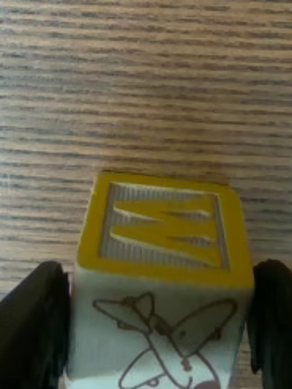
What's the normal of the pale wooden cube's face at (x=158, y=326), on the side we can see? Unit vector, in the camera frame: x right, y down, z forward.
[-0.02, 0.46, -0.89]
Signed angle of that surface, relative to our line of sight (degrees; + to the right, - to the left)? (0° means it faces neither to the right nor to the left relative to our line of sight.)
0
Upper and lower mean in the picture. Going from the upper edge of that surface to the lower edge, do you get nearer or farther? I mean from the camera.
farther
